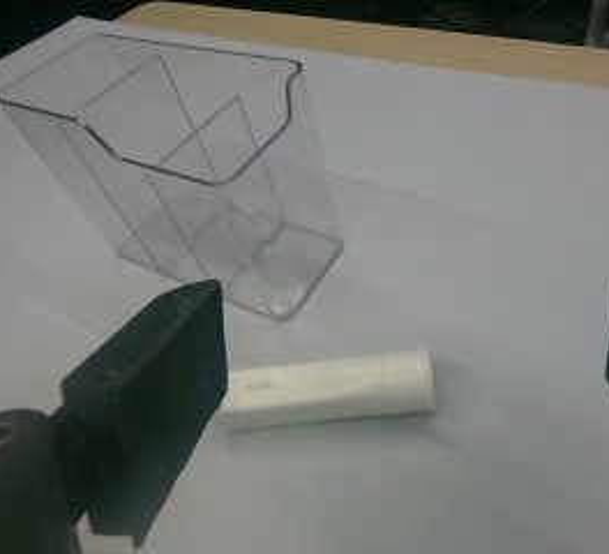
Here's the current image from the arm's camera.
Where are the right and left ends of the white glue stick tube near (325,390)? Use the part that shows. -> (431,374) and (214,406)
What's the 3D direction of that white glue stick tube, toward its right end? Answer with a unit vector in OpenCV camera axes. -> (0.96, -0.17, -0.24)
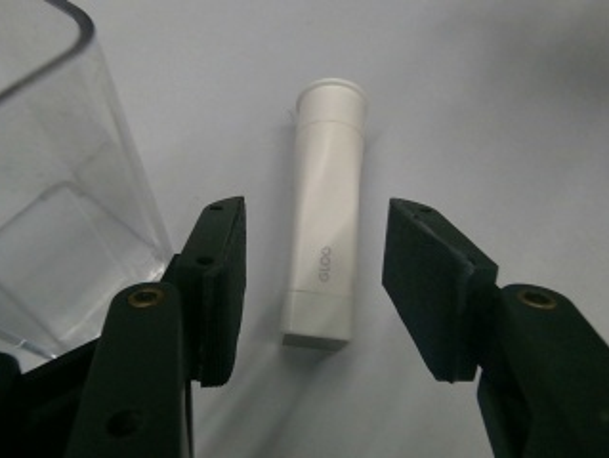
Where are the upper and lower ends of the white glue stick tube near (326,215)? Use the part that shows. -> (336,79) and (317,348)
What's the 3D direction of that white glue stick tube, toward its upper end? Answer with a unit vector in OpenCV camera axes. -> (0.08, -0.90, 0.44)
